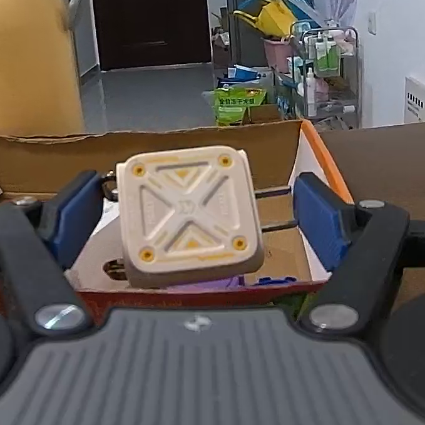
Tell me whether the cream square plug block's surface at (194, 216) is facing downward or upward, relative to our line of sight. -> upward
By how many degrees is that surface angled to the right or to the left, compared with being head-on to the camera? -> to the right by 4 deg
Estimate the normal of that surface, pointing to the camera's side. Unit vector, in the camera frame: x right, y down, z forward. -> x=0.10, y=-0.37, z=-0.92
